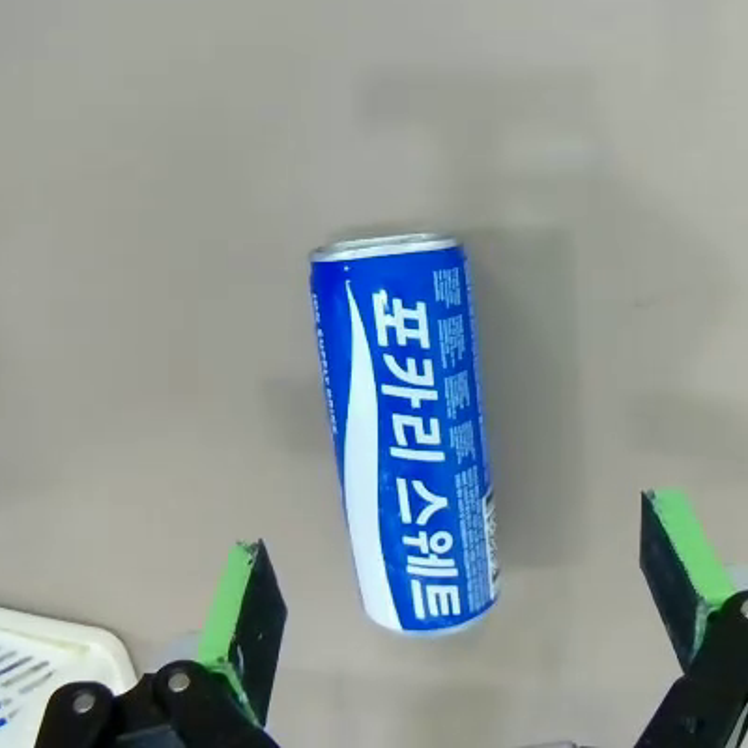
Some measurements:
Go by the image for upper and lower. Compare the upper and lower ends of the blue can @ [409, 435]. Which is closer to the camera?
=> the upper end
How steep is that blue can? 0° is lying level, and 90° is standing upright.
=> 2 deg
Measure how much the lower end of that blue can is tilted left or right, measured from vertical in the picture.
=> 7 deg right
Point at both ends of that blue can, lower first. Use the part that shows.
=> [435, 633] and [386, 236]
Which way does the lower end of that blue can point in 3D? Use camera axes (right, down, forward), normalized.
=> [0.12, 0.95, 0.27]
